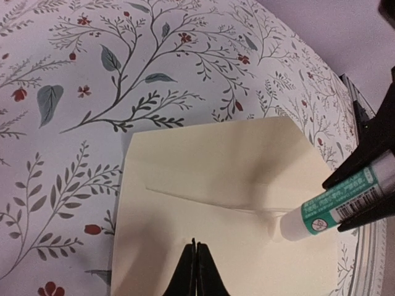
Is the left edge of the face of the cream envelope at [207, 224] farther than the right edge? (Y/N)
N
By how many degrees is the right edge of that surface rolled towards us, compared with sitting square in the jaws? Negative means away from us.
-25
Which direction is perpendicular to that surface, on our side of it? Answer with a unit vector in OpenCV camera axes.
[0.43, -0.38, -0.82]
